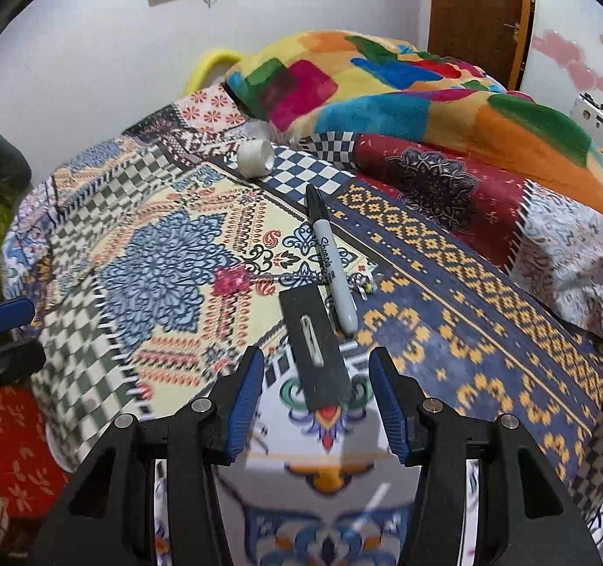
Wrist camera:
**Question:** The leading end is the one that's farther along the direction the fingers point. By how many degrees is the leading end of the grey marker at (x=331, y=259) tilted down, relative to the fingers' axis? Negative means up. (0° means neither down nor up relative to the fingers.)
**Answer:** -43

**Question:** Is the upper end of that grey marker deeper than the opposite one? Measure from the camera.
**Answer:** yes

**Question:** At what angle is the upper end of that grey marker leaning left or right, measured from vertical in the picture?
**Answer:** 16° left

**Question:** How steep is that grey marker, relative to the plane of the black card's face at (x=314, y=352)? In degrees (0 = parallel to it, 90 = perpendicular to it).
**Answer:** 1°

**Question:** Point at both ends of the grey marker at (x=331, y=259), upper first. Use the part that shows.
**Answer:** (x=309, y=183) and (x=351, y=335)

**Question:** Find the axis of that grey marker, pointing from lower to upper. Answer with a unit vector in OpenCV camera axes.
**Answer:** [-0.15, -0.82, 0.55]

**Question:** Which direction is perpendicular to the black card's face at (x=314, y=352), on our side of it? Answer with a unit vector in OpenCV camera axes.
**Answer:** [-0.14, -0.52, -0.84]

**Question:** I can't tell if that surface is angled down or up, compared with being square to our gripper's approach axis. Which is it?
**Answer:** up

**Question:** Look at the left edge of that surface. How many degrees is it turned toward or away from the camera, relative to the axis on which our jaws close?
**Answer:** 6° away

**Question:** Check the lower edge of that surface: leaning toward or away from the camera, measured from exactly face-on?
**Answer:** toward

